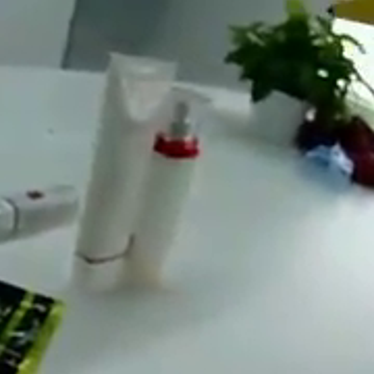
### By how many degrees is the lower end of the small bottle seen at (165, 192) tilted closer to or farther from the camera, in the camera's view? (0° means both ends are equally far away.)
19 deg farther

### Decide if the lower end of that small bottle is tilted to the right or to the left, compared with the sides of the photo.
left

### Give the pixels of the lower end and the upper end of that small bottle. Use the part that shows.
(141, 284) and (188, 101)

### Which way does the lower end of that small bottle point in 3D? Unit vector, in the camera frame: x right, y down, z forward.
[-0.26, 0.92, 0.29]

